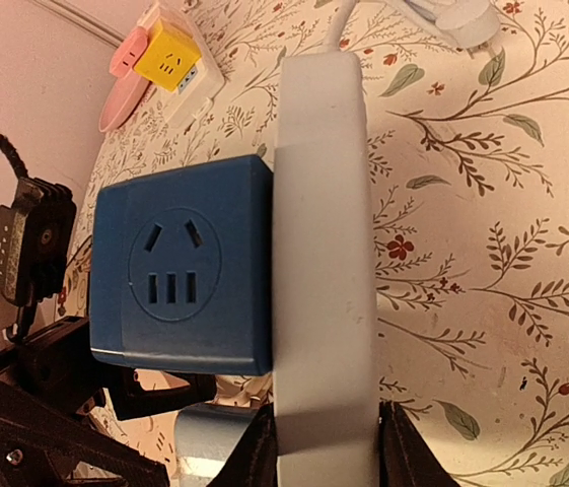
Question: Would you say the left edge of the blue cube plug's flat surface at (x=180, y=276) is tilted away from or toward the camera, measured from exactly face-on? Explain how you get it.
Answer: Normal (right, down, forward): x=-0.26, y=-0.19, z=-0.95
Result: Away from the camera

